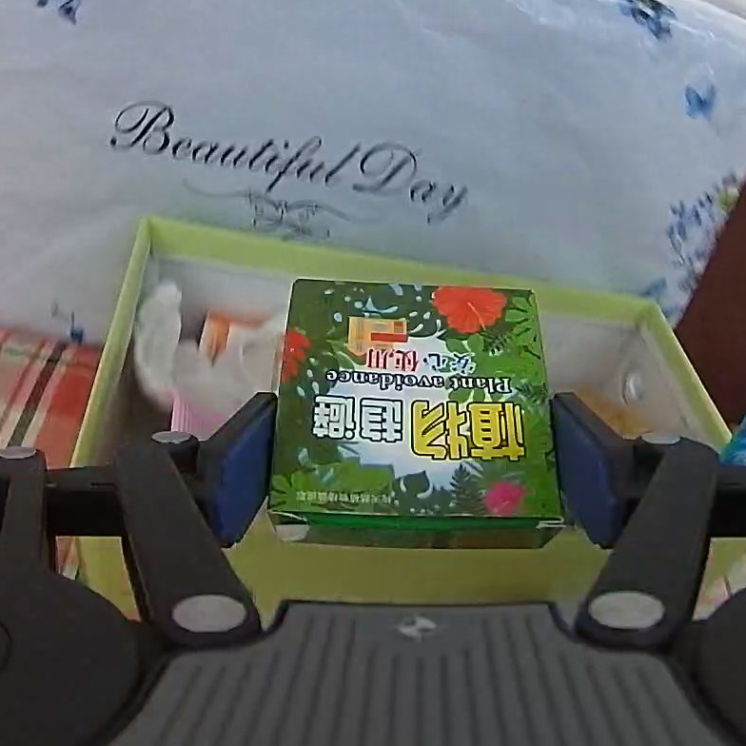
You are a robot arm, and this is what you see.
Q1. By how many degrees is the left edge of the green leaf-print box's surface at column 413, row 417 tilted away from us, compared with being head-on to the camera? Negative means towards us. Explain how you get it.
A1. Normal (right, down, forward): x=0.03, y=-0.52, z=-0.85
Result: -5

